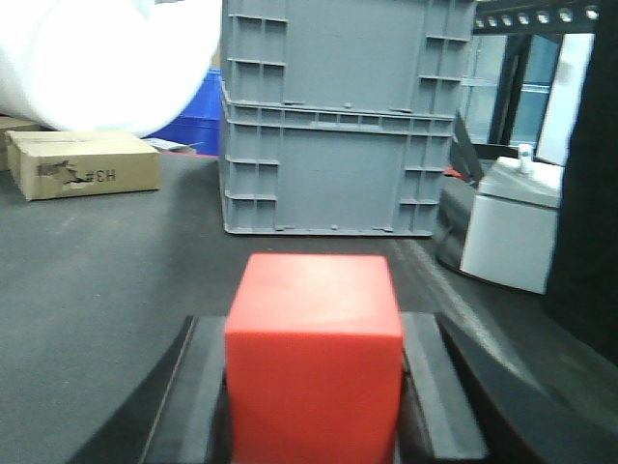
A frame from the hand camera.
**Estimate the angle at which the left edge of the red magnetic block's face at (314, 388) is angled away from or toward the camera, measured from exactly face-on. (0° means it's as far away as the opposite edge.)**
3 degrees toward

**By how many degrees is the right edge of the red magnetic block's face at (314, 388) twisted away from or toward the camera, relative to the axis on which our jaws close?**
1 degree away

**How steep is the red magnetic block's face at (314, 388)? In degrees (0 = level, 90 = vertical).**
90 degrees

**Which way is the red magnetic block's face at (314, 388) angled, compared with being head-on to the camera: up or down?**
down

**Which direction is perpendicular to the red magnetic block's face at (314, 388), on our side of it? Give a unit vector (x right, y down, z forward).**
x=0.03, y=0.37, z=-0.93

